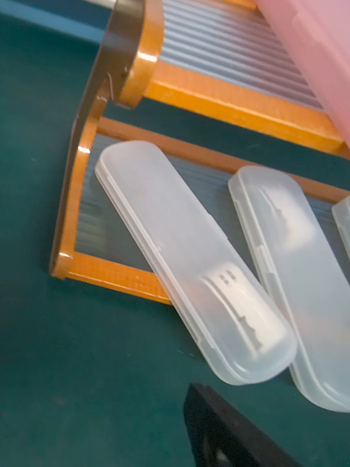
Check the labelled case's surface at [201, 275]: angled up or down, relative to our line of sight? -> Up.
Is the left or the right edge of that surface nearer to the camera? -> The left edge.
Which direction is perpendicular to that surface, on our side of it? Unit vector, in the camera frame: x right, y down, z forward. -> [0.46, -0.42, -0.78]
